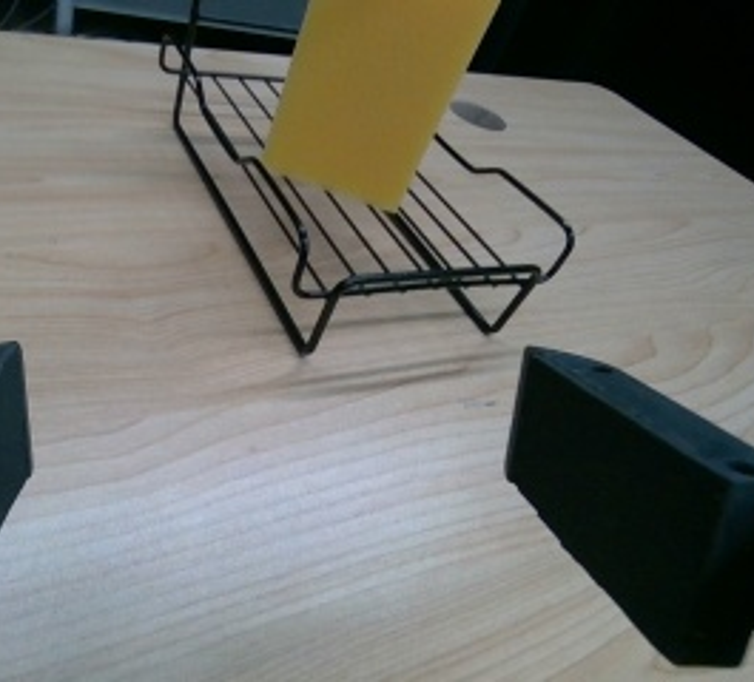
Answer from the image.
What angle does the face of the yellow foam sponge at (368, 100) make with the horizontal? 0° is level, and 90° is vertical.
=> 88 deg
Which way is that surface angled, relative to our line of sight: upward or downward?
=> down
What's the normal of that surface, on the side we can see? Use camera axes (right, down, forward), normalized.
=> x=-0.03, y=0.64, z=-0.77
